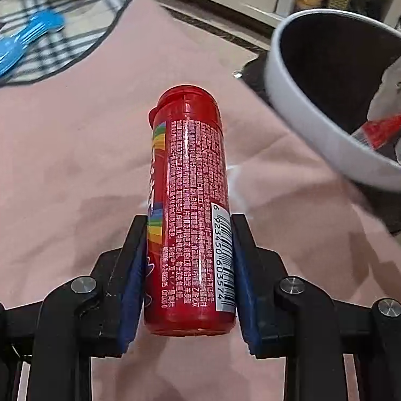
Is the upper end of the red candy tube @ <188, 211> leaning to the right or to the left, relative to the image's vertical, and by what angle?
0°

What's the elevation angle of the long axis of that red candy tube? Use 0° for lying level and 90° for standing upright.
0°

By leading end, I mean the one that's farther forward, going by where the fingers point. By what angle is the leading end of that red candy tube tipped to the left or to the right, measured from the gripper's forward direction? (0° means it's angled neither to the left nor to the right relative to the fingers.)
0°

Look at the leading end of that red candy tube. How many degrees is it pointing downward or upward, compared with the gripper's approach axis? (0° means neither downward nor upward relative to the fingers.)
up by 37°

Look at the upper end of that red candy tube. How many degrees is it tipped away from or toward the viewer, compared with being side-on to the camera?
away by 30°

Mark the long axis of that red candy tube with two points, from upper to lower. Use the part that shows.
<188, 85> and <188, 335>

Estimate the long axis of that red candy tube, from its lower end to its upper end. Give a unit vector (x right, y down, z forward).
(-0.02, -0.89, 0.46)

